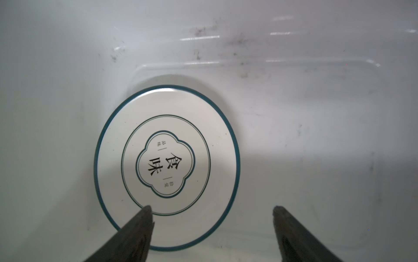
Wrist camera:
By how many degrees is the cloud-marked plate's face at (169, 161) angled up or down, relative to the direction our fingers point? 23° up.
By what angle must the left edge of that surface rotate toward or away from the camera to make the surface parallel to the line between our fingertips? Turn it 8° toward the camera.
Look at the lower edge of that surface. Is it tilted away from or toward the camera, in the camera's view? Away.
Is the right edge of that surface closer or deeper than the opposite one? Closer.
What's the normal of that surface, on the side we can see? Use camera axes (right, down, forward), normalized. [-0.15, 0.07, -0.99]
